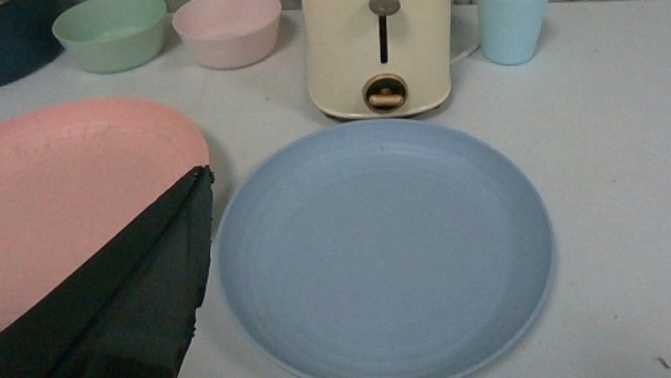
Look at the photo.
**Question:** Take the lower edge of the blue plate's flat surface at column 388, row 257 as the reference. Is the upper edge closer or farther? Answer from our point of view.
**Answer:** farther

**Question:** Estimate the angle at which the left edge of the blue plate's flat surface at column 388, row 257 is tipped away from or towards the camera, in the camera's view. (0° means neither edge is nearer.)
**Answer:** 1° away from the camera

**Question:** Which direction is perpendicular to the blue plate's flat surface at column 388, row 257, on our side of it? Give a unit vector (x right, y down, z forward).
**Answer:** [-0.07, -0.70, -0.71]

